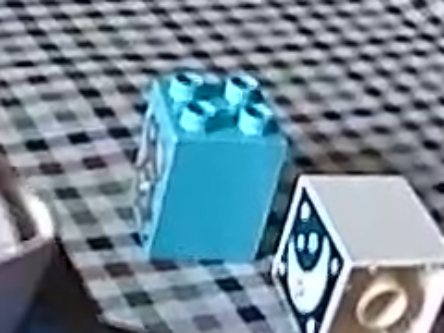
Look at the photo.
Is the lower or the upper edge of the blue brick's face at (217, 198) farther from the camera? Lower.
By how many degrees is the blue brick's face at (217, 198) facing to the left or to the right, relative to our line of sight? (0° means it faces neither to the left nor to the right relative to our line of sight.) 14 deg right.
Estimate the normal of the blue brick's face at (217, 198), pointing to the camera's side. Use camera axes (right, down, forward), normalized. x=0.21, y=0.51, z=-0.84
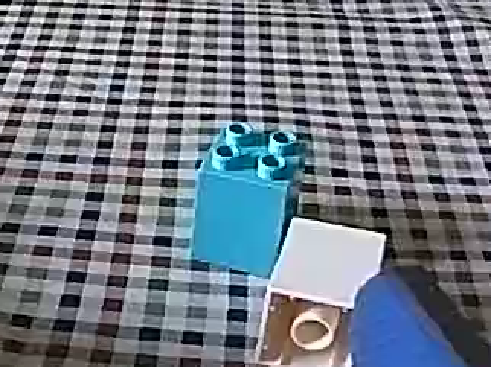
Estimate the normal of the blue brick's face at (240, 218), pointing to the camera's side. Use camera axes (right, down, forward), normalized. x=-0.25, y=0.49, z=-0.84
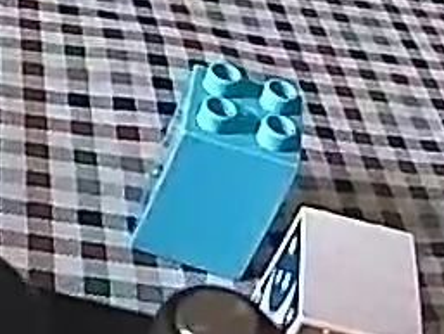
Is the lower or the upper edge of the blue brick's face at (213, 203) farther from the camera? Lower.
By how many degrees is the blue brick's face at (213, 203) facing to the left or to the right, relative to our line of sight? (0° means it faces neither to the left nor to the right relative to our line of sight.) 6 deg left.
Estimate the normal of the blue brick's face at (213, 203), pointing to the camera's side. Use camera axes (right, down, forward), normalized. x=-0.07, y=0.55, z=-0.83
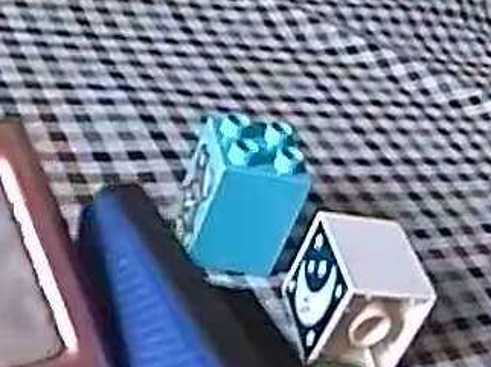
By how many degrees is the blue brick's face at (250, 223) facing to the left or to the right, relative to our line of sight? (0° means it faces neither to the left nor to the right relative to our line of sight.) 13 deg right.
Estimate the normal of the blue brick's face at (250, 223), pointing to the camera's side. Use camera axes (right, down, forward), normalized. x=0.19, y=0.54, z=-0.82
